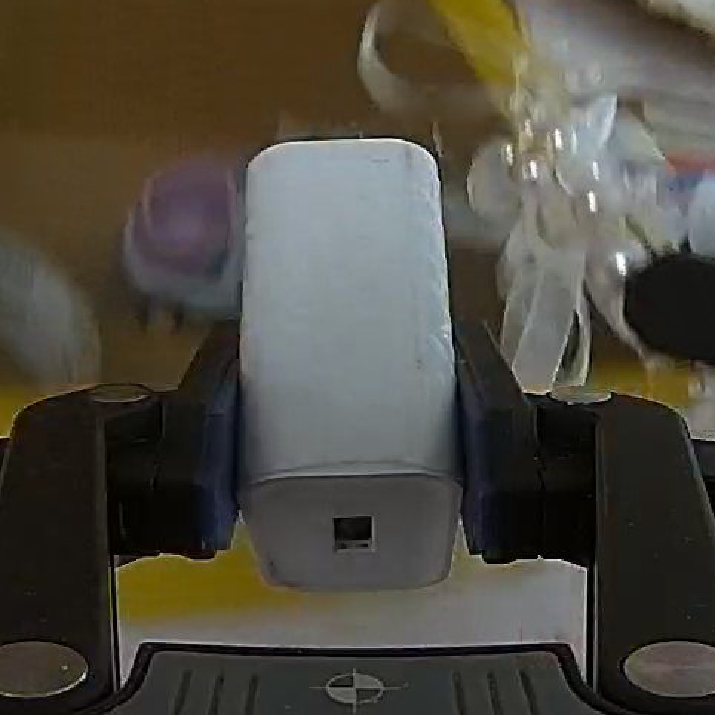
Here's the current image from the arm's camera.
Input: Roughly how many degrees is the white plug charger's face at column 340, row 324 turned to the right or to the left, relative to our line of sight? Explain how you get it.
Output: Normal (right, down, forward): x=-0.05, y=-0.47, z=-0.88
Result: 4° to the left
